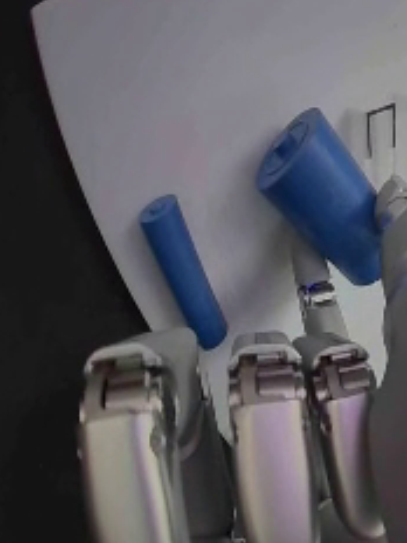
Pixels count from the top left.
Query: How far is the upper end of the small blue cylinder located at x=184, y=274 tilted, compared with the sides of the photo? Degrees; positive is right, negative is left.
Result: -25
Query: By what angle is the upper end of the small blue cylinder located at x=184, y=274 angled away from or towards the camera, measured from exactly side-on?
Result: towards the camera by 32°
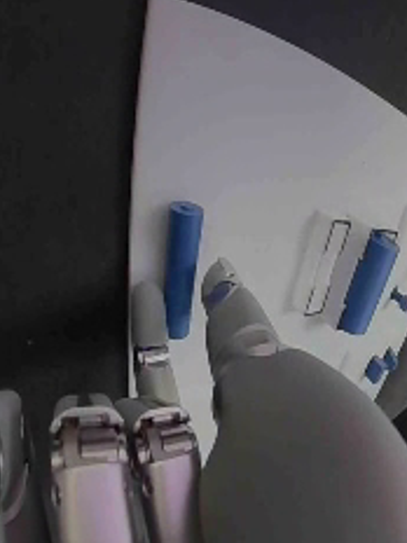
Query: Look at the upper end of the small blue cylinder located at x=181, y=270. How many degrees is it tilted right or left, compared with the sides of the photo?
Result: right by 4°
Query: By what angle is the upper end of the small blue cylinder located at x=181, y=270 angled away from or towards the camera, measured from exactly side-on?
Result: towards the camera by 30°
